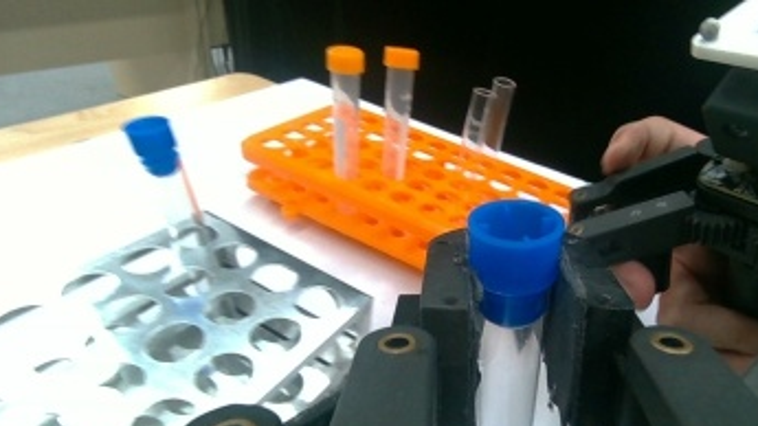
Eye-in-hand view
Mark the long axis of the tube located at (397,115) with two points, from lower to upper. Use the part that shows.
(392,178) and (402,48)
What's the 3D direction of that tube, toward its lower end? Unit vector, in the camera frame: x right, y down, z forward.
(-0.06, 0.93, 0.36)
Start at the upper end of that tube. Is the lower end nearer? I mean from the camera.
no
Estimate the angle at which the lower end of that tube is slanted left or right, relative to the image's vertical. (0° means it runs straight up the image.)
4° left
